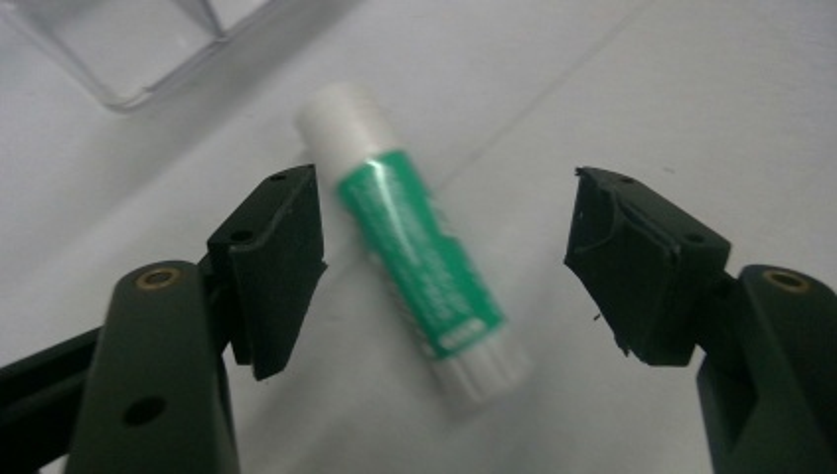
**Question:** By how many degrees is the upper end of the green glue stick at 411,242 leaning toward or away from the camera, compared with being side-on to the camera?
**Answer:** away from the camera by 10 deg

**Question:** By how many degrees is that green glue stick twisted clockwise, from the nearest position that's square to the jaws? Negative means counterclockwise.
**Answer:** -34

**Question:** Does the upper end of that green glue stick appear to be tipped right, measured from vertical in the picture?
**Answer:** no

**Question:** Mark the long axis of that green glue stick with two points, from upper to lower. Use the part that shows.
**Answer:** 319,91 and 503,393

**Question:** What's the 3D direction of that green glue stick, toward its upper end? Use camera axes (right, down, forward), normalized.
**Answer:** (-0.52, -0.84, 0.16)

